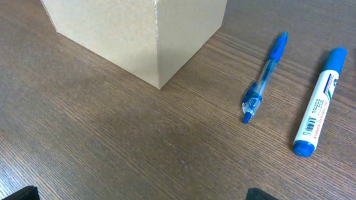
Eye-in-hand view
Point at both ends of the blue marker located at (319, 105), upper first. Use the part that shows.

(340, 47) and (300, 156)

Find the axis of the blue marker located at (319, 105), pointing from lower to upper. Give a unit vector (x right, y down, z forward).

x=0.50, y=-0.68, z=0.53

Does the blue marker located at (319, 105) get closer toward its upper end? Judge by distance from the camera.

No

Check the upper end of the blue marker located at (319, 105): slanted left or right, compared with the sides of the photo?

Right

